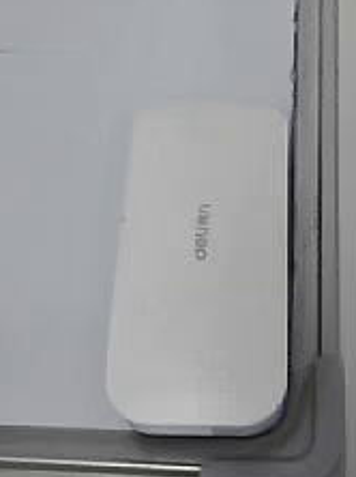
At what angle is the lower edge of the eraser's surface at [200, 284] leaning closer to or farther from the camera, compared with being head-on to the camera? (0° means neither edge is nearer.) closer to the camera by 30°
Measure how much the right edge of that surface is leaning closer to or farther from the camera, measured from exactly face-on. closer to the camera by 6°
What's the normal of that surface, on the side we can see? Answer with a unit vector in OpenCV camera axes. [-0.11, -0.54, -0.83]
